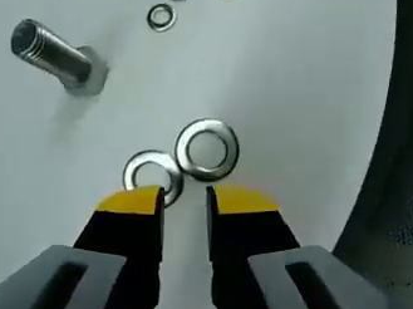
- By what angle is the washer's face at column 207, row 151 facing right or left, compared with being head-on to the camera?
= 1 deg left
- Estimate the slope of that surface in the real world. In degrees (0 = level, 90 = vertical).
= 0 deg
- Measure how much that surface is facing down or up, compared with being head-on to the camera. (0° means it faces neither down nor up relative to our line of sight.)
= 3 deg down
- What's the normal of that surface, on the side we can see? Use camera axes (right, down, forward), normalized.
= (-0.03, 0.06, -1.00)
